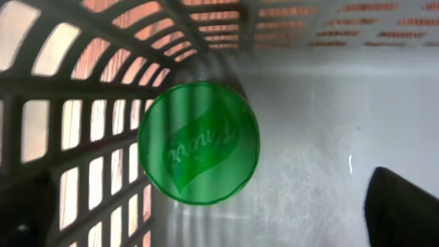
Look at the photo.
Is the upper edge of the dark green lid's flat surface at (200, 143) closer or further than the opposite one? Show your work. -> Normal (right, down, forward): [-0.06, 0.11, -0.99]
Result: Closer
